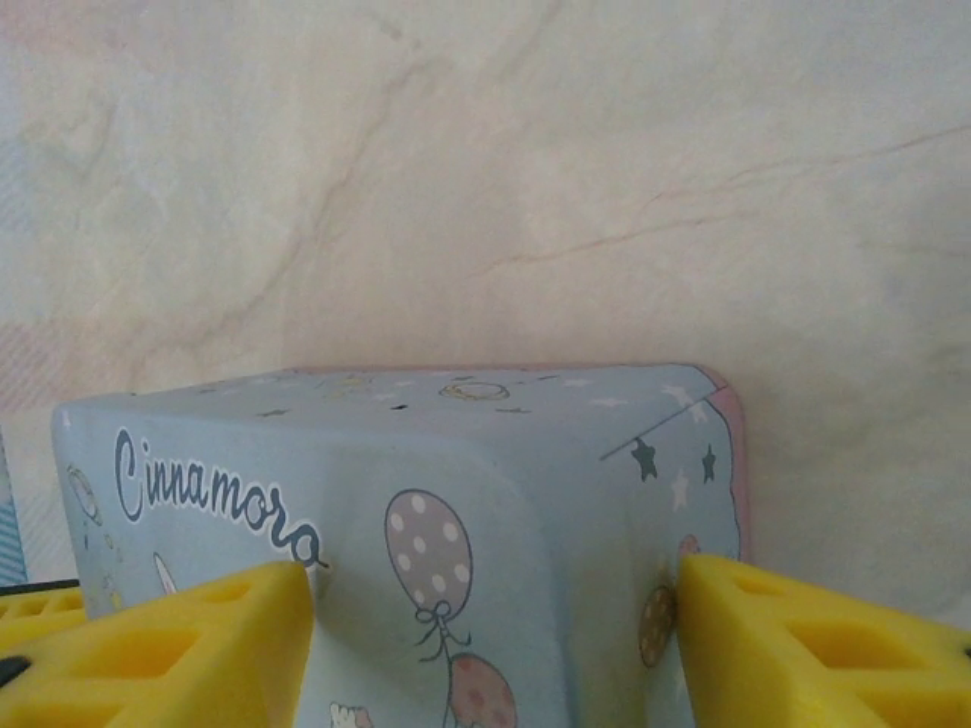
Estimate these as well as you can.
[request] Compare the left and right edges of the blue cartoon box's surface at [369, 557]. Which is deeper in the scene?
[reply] The left edge
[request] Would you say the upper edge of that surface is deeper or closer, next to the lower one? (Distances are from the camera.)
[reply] Closer
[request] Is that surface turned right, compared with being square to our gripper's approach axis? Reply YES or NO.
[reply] NO
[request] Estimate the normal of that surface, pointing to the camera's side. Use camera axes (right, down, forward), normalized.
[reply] x=-0.62, y=0.13, z=-0.77
